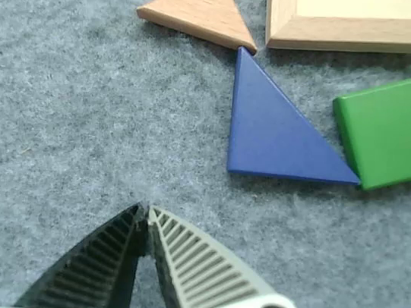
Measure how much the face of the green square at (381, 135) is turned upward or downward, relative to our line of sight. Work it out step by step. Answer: Normal (right, down, forward): (-0.01, -0.09, -1.00)
Result: 8 degrees upward
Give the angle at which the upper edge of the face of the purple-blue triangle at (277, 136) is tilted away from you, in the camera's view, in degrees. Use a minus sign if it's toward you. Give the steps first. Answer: Normal (right, down, forward): (0.04, -0.11, -0.99)
Result: 9
